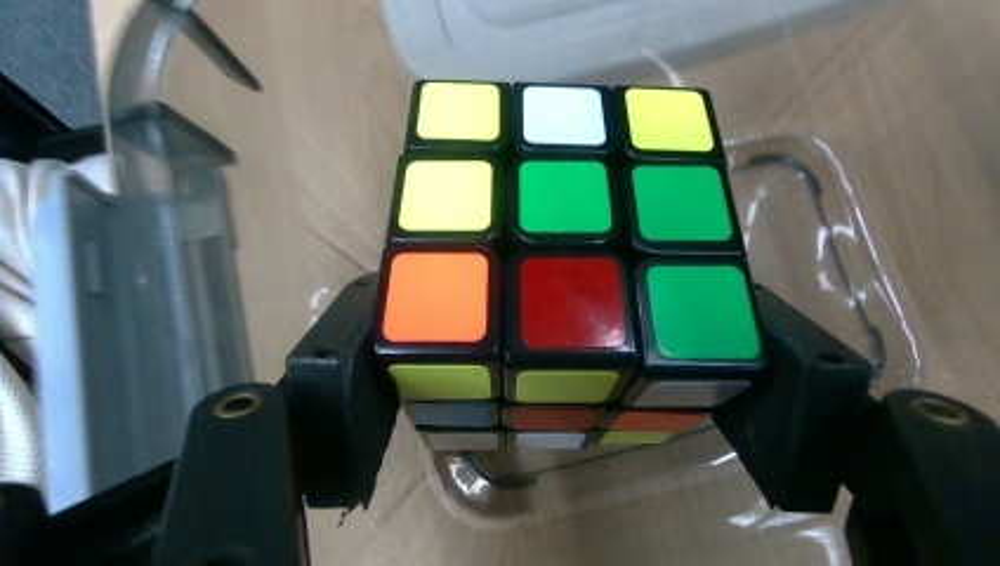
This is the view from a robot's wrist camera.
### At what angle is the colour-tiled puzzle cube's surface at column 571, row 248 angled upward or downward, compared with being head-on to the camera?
30 degrees upward

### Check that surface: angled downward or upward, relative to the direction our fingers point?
upward

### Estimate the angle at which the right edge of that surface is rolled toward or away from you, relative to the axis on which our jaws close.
1 degree toward me

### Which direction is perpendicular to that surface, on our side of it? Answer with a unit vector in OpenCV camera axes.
(-0.01, -0.45, -0.89)

